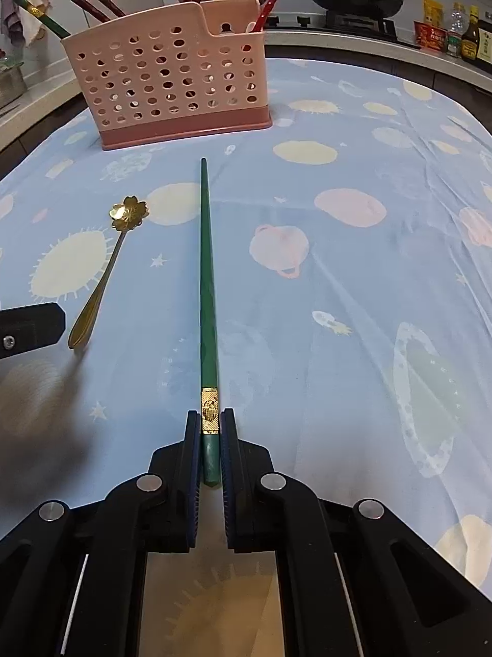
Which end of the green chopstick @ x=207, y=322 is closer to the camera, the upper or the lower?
lower
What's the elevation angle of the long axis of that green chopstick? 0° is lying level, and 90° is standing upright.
2 degrees
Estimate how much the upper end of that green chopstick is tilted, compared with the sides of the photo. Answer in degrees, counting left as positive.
1
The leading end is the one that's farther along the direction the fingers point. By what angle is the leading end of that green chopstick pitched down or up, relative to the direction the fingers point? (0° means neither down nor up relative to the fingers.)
up by 44 degrees
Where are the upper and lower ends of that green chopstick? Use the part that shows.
x=204, y=158 and x=212, y=486
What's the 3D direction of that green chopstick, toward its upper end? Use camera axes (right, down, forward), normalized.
x=-0.08, y=-0.83, z=0.55
